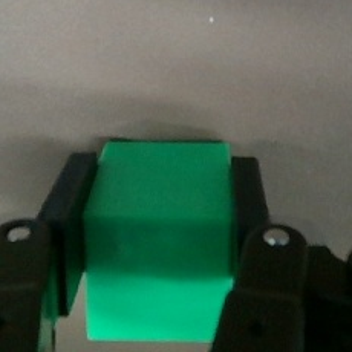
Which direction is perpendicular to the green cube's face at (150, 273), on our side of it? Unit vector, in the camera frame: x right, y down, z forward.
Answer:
(-0.03, 0.38, -0.92)
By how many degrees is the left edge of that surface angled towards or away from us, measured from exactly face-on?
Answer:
away from us by 4°
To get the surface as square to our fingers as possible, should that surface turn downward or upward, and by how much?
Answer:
0°
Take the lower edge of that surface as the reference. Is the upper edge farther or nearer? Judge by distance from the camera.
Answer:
nearer
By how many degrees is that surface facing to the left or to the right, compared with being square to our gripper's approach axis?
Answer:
to the right by 1°
